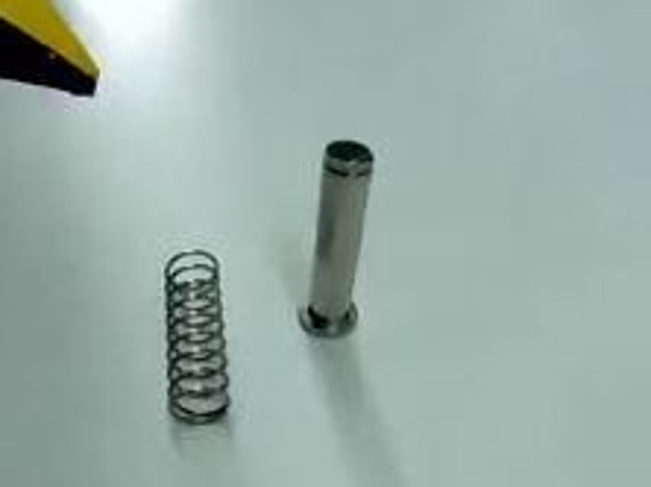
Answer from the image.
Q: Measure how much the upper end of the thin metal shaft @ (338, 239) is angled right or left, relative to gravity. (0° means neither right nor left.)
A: 0°
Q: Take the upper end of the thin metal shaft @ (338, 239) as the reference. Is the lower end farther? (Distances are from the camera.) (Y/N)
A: Y
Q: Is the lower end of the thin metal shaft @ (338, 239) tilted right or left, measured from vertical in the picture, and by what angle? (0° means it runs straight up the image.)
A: left by 7°
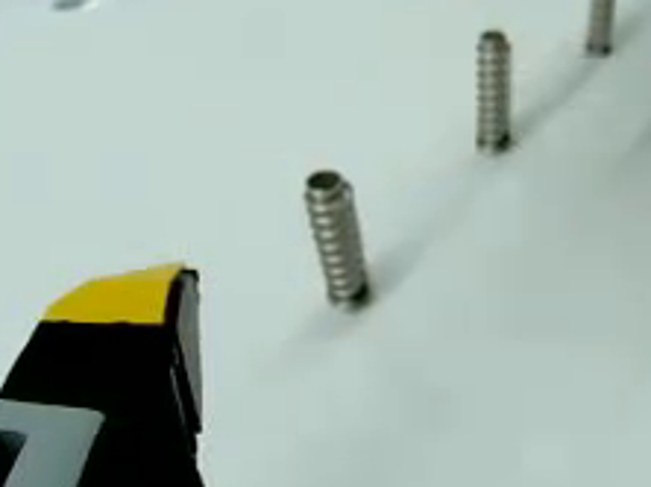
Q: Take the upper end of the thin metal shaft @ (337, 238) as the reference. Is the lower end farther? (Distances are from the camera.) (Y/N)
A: Y
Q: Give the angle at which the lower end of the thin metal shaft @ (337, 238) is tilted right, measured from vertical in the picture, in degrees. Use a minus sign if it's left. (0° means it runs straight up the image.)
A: 12
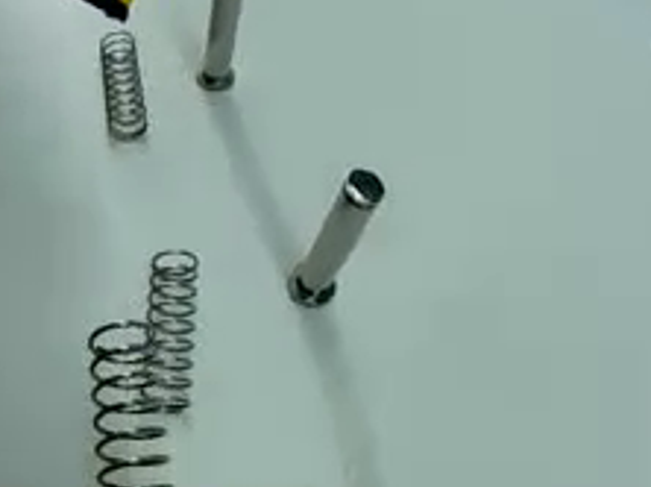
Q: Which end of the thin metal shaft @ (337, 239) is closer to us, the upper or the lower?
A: the upper end
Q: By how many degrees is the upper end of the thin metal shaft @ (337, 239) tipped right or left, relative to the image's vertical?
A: right by 28°
